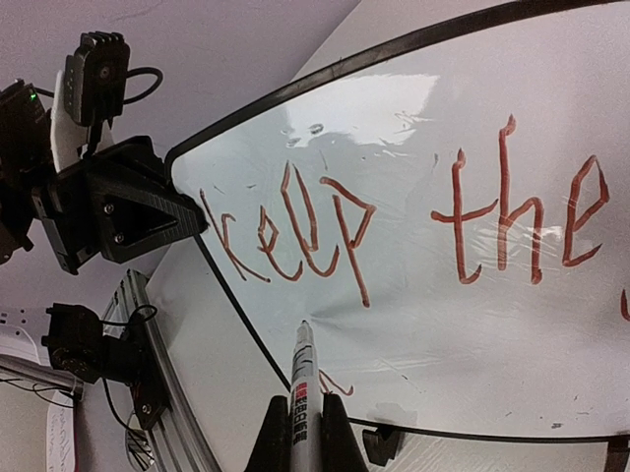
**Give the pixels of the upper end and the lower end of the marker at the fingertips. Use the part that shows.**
(304, 321) and (306, 471)

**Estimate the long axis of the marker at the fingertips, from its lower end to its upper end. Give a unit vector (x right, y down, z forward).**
[-0.03, -0.08, 1.00]

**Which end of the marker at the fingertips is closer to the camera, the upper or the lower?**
the lower end

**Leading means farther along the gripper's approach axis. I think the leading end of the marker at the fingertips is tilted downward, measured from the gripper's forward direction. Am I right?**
yes

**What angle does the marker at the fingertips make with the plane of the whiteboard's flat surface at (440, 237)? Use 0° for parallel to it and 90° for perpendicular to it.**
48°

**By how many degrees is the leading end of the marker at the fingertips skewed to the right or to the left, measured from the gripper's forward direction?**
1° to the left

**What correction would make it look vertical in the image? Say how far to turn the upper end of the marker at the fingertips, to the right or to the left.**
turn it 1° to the right

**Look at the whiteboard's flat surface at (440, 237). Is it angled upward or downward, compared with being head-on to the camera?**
downward

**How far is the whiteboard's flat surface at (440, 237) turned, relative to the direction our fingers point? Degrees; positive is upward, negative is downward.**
-9

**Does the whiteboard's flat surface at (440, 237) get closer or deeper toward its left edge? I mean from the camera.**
deeper

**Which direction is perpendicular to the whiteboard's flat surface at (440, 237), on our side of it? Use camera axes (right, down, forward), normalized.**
[-0.47, 0.50, -0.72]

